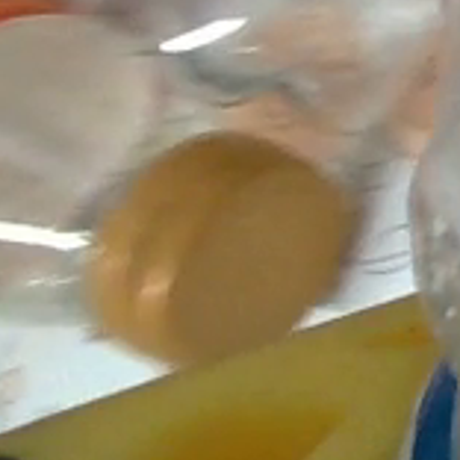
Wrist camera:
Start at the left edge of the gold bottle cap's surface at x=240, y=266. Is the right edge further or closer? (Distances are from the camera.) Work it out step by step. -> Normal (right, down, forward): (0.59, 0.33, -0.74)
Result: Further
